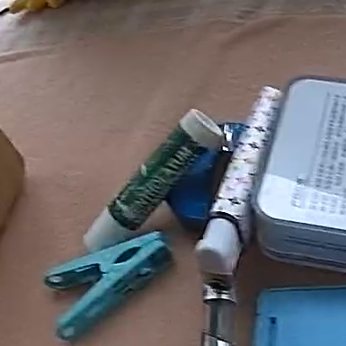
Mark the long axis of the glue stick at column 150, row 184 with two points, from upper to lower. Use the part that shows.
column 209, row 118 and column 92, row 252

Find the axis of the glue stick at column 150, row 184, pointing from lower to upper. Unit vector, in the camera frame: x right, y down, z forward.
x=0.64, y=-0.72, z=-0.28

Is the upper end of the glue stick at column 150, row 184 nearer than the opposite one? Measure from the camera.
Yes

